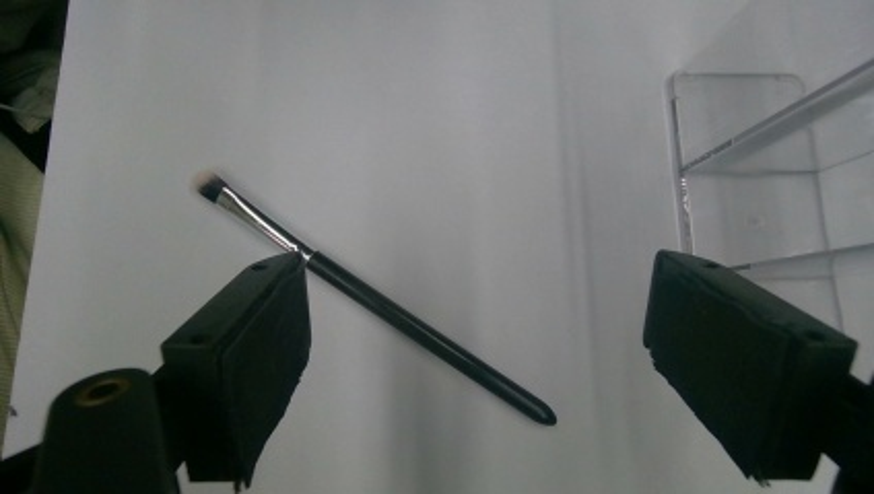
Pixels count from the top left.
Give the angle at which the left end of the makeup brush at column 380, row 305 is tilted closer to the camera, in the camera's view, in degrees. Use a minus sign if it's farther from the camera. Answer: -7
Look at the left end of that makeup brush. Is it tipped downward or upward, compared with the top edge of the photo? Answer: up
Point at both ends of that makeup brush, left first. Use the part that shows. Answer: column 201, row 182 and column 555, row 423
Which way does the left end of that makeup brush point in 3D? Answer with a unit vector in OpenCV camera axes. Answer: [-0.83, -0.55, 0.07]
